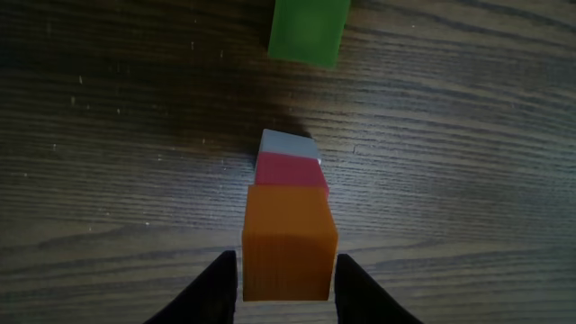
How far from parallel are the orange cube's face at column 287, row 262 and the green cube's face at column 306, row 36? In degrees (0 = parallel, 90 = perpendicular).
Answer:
7°.
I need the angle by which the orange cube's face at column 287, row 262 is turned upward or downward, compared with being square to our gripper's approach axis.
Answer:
Up by 10°.
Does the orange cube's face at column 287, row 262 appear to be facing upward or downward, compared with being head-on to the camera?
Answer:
Down.
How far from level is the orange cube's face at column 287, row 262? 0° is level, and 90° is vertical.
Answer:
8°.
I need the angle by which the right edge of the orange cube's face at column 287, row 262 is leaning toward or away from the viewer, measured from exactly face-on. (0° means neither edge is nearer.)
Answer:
Away by 2°.
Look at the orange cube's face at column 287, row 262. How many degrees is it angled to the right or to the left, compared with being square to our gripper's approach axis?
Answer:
Right by 4°.
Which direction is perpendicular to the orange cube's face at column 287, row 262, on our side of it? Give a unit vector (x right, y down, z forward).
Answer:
[0.03, 0.28, -0.96]
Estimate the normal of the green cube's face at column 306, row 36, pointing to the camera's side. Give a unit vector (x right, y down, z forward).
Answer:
[0.08, 0.39, -0.92]
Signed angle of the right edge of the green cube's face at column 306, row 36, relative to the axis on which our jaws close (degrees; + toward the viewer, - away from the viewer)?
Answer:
-7
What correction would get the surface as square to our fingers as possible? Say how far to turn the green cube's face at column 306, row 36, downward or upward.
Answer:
Turn it down by 3°.
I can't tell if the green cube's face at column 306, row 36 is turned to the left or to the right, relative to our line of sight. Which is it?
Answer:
Right.
